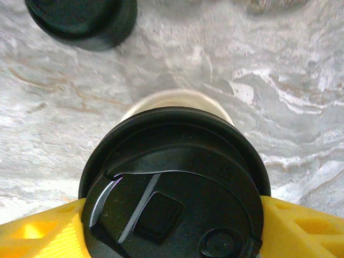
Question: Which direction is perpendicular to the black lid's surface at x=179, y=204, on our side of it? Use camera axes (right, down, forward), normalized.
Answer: (0.01, 0.22, -0.97)

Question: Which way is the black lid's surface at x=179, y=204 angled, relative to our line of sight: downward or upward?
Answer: Down

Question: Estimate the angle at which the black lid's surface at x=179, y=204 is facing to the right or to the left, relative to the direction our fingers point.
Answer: 1° right

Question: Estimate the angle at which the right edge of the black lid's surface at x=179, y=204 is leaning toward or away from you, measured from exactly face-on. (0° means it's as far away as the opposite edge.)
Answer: 3° away

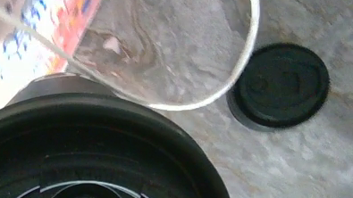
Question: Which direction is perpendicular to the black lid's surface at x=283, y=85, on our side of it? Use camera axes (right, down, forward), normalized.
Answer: (-0.03, -0.19, -0.98)

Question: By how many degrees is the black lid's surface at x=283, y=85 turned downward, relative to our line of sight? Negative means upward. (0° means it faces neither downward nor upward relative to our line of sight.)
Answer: -13

